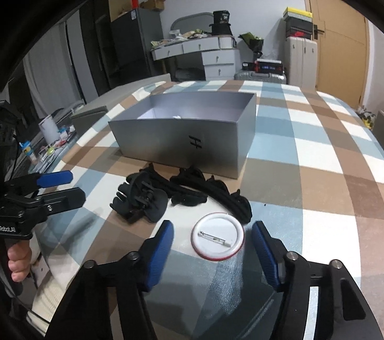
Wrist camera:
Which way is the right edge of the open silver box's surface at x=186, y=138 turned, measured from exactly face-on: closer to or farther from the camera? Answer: closer to the camera
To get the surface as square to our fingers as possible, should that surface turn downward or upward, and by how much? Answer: turn it 33 deg upward
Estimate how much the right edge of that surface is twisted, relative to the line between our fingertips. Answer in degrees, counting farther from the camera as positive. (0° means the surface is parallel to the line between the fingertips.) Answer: -22
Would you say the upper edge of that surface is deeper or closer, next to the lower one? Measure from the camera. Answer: closer
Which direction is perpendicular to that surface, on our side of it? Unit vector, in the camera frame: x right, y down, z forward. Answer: (-0.46, 0.64, -0.61)
